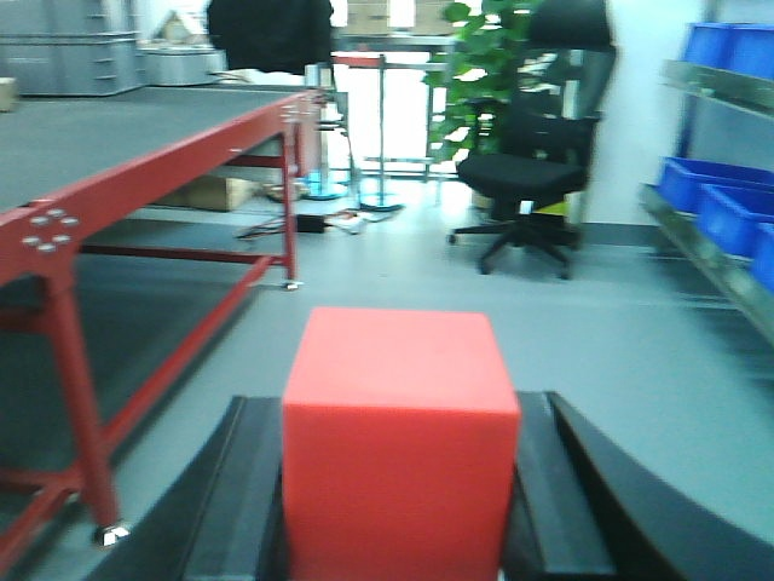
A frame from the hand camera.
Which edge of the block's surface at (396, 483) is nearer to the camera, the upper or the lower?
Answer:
The upper edge
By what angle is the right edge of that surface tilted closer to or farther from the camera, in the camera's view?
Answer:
Farther from the camera by 3°
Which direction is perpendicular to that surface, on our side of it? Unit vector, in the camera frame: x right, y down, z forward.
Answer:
x=0.02, y=0.35, z=-0.94
